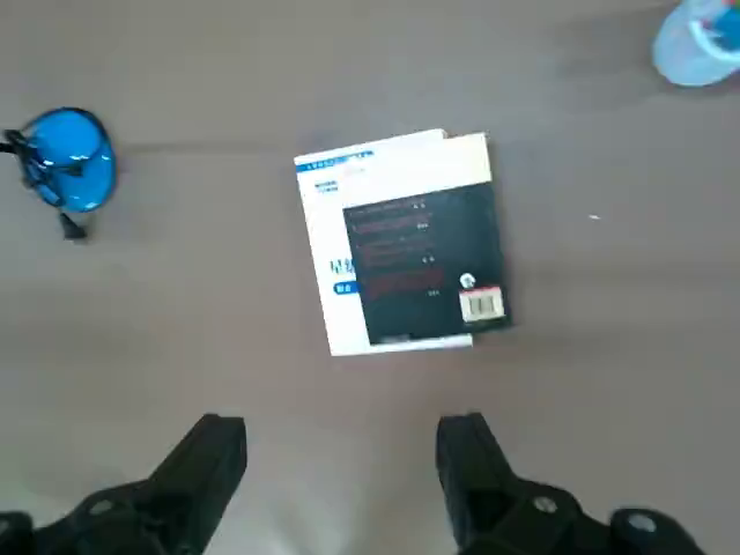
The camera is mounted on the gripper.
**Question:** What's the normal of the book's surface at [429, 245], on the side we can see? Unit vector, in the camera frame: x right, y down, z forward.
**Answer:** [-0.21, 0.17, -0.96]

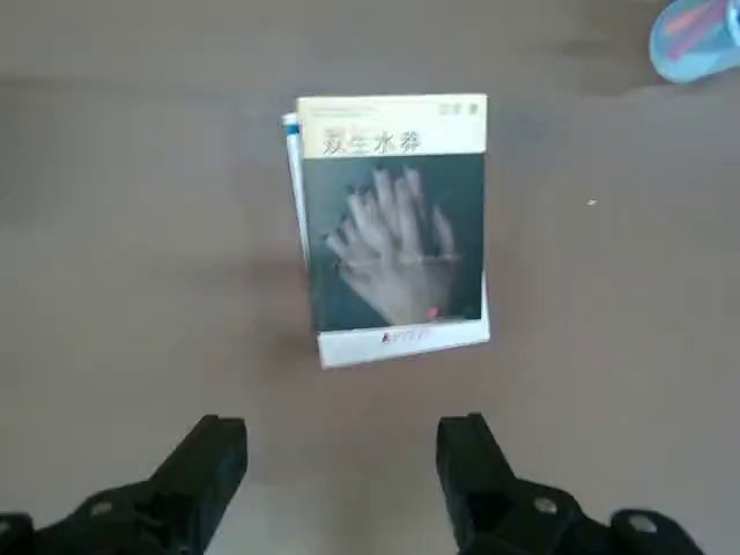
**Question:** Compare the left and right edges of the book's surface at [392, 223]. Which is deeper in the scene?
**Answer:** The right edge.

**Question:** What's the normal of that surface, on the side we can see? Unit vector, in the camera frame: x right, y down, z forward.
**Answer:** [0.11, 0.20, -0.97]

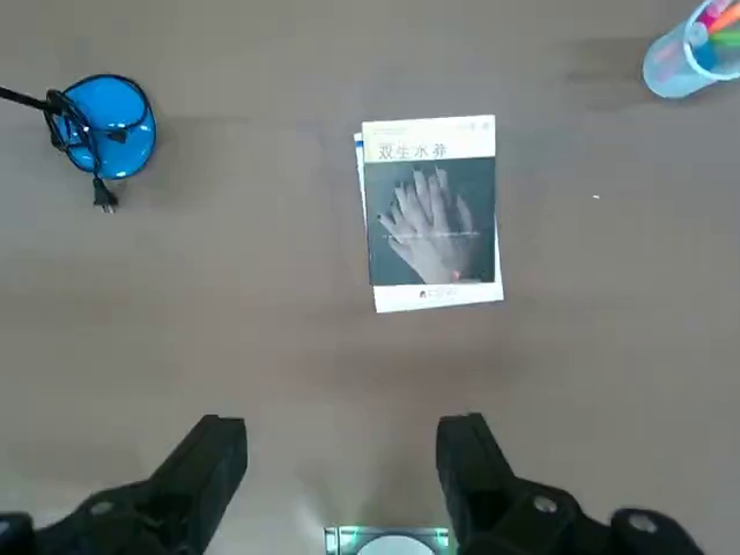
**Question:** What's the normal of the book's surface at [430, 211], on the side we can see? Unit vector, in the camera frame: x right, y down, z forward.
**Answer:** [-0.09, 0.16, -0.98]

